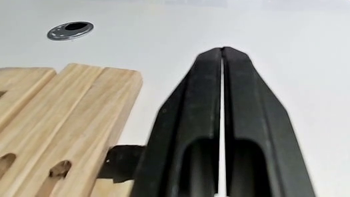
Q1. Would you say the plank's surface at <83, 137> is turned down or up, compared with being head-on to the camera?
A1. Up

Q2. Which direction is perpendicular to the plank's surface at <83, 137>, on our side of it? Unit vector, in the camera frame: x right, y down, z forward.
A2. x=-0.05, y=-0.69, z=-0.72

